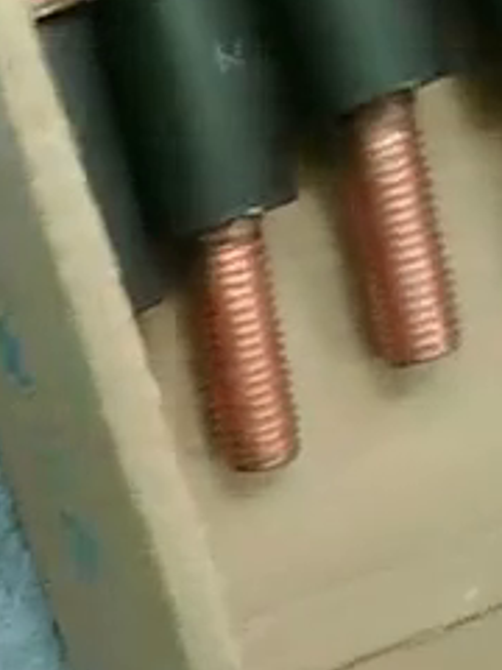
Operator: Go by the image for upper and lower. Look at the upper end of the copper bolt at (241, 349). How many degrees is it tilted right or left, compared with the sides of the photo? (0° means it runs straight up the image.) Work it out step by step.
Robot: Ends: upper (224, 222); lower (258, 472)
Result: Left by 8°
